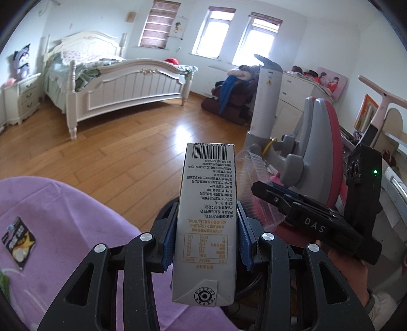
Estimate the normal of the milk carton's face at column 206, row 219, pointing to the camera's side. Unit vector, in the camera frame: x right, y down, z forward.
x=0.01, y=-0.49, z=-0.87
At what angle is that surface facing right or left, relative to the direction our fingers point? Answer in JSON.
{"direction": "none", "degrees": 0}
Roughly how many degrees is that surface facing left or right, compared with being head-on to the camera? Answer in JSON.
{"direction": "right", "degrees": 1}
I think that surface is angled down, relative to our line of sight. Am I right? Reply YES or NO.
NO
